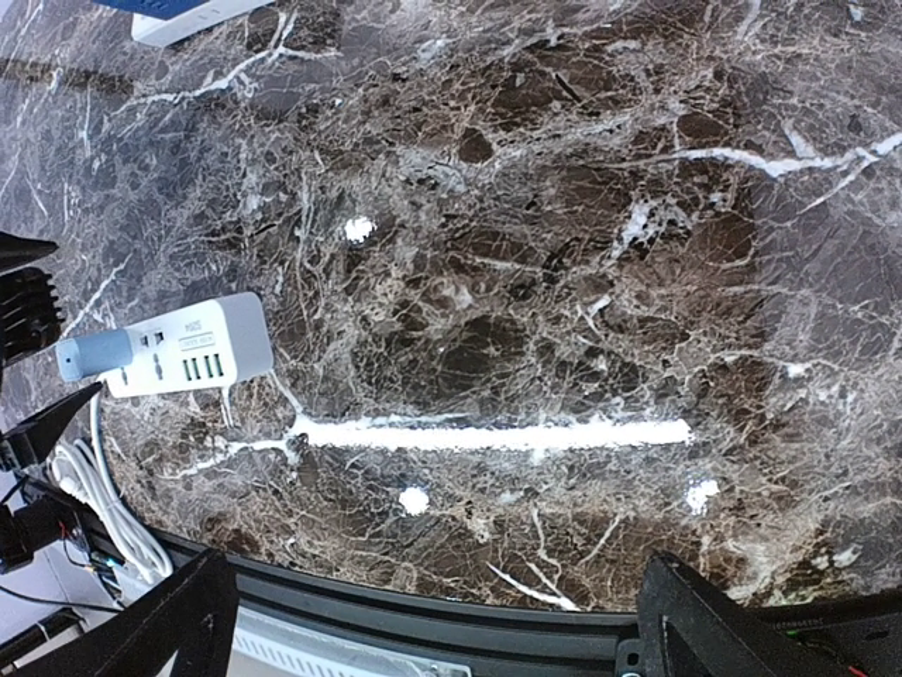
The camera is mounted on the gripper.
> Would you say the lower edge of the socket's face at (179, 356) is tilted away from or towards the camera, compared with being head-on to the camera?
away
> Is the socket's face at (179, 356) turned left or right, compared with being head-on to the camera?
left
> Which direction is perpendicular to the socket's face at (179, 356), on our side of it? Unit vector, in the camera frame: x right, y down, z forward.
x=-0.35, y=0.20, z=-0.91
